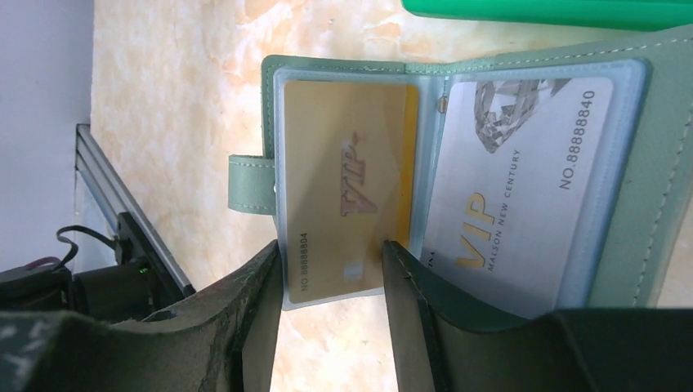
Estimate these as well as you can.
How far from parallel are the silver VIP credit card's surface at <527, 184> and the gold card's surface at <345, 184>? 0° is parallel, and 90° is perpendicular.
84°
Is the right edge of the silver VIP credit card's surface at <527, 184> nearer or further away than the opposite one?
nearer
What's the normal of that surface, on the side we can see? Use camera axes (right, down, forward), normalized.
(-0.87, -0.02, -0.50)
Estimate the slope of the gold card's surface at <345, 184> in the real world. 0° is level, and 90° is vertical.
64°
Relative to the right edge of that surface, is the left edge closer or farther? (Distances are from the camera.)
closer
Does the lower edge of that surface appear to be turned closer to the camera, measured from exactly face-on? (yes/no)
no
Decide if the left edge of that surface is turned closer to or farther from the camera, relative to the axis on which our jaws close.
closer
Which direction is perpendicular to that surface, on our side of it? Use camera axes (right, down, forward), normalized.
(0.39, 0.22, -0.89)
